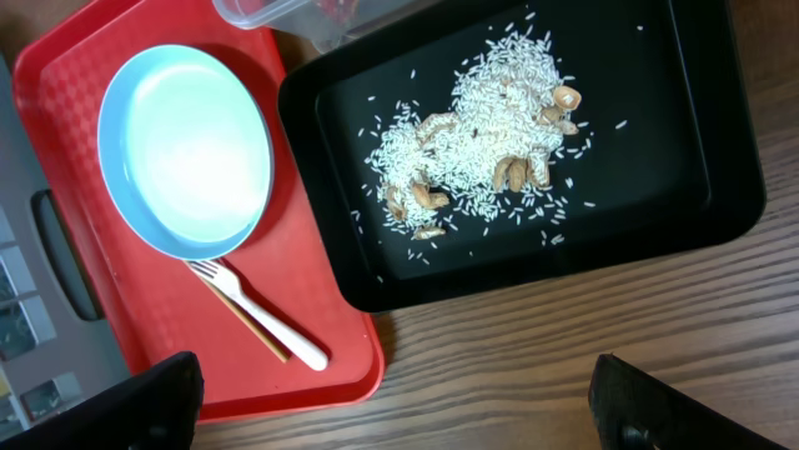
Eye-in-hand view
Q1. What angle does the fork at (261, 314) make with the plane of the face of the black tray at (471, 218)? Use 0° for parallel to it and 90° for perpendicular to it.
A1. 1 degree

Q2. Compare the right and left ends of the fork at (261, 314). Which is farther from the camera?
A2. left

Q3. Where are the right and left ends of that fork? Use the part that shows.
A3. (325, 368) and (194, 257)

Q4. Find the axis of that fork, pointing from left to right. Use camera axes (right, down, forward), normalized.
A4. x=0.79, y=0.60, z=-0.12

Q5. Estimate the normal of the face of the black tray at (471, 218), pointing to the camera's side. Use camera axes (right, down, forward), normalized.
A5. x=-0.28, y=0.22, z=-0.94

